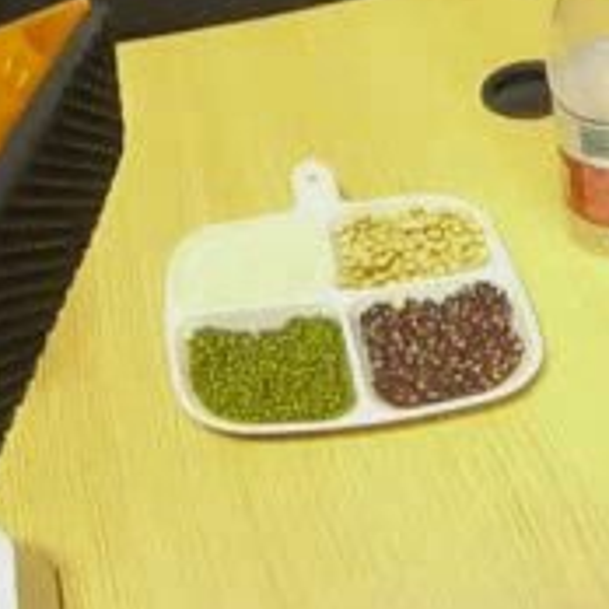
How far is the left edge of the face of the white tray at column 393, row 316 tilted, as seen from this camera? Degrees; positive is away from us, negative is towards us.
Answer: 11
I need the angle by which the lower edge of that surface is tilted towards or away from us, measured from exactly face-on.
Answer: 30 degrees towards us
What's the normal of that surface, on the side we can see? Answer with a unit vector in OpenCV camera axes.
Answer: (-0.21, -0.51, -0.83)
